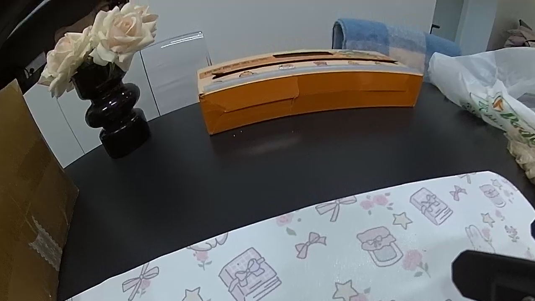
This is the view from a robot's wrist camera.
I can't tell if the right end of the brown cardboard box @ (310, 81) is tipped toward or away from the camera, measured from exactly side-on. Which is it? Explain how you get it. Ends: right (422, 83); left (199, 103)
Axis, left to right (right, down, forward): x=0.96, y=-0.22, z=0.15
Result: away
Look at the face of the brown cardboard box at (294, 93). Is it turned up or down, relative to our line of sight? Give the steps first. Normal (right, down, forward): x=0.26, y=0.53, z=-0.81
Result: down
